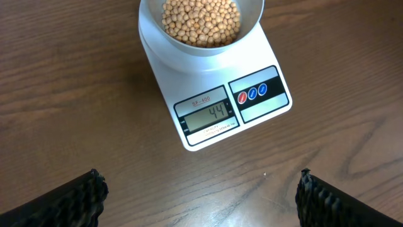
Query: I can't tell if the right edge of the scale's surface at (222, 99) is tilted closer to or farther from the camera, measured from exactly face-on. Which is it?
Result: Farther from the camera
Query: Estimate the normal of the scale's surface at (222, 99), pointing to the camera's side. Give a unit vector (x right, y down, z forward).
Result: [0.13, -0.03, -0.99]
